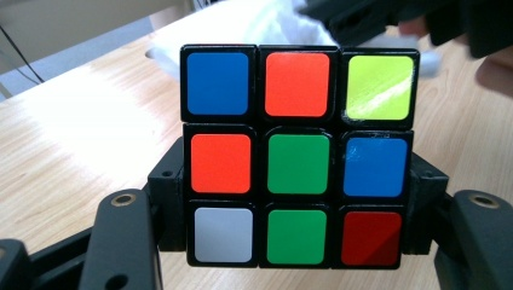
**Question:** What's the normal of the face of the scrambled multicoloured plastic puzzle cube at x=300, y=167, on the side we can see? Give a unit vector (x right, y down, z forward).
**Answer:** x=-0.06, y=0.19, z=-0.98

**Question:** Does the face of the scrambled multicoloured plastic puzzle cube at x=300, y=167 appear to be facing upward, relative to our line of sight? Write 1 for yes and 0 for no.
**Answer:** 0

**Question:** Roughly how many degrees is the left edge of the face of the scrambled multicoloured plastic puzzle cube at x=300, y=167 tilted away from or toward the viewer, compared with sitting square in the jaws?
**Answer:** Away by 3 degrees

